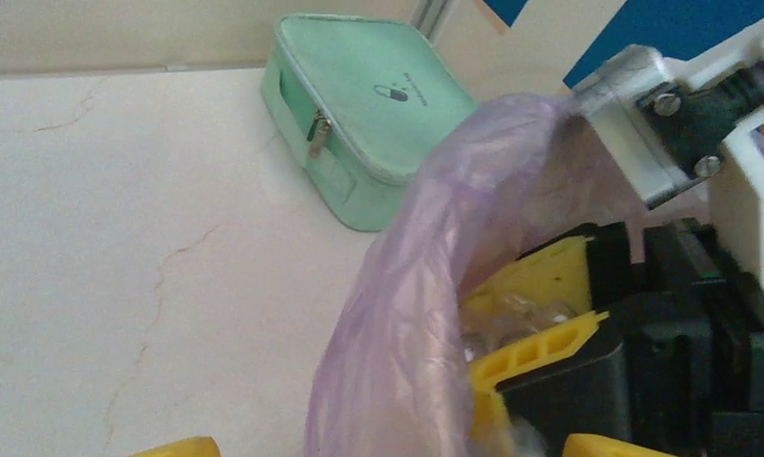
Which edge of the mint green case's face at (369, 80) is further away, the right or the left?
The right edge.
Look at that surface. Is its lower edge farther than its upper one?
Nope.
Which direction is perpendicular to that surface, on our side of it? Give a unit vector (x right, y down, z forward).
(0.39, -0.59, -0.71)
